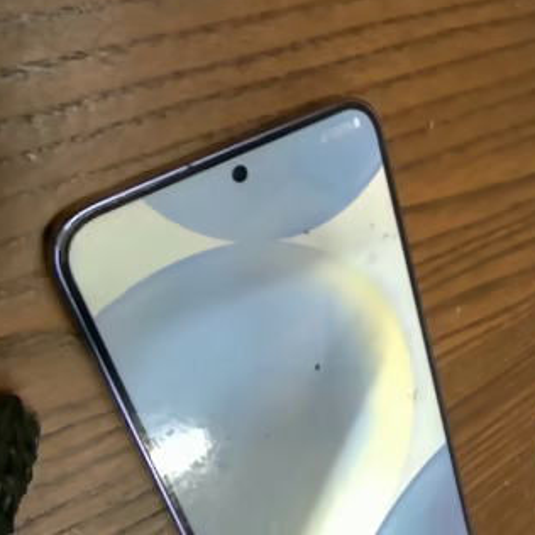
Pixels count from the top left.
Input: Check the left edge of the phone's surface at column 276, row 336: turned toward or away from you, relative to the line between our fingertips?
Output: Toward.
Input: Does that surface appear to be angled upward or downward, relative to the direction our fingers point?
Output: Up.
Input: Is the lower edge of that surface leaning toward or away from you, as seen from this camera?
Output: Away.
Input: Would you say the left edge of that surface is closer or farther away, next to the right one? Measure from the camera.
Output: Closer.
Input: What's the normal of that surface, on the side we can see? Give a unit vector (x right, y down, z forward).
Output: [0.51, 0.21, -0.83]
